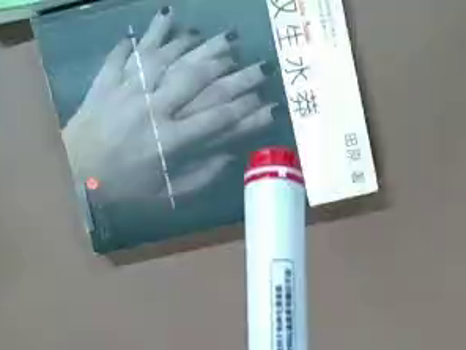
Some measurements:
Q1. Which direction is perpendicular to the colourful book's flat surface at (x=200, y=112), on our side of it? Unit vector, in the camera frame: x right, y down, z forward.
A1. [-0.18, -0.17, -0.97]

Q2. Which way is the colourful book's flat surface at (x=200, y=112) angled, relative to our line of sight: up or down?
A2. Up.

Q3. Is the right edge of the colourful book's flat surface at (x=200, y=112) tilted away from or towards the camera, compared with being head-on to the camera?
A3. Towards.

